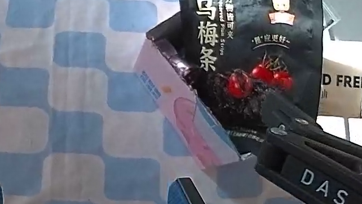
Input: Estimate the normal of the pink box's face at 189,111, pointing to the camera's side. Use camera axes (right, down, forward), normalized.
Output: (-0.77, 0.49, -0.40)
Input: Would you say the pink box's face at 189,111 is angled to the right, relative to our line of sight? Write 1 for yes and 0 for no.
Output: 0
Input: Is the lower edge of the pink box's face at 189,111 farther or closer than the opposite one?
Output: Farther.
